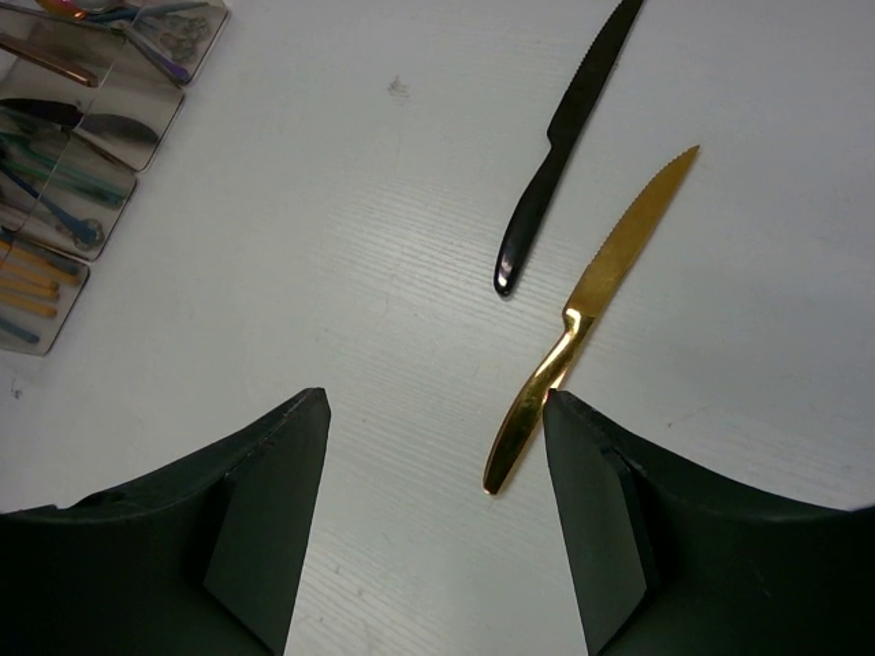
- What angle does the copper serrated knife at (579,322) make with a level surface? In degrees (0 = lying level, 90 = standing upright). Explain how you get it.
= Ends: lower (480,488); upper (685,141)
Axis, upper to lower (right, down, forward): x=-0.52, y=0.85, z=-0.06
Up: x=-0.28, y=-0.24, z=-0.93
Result: 0°
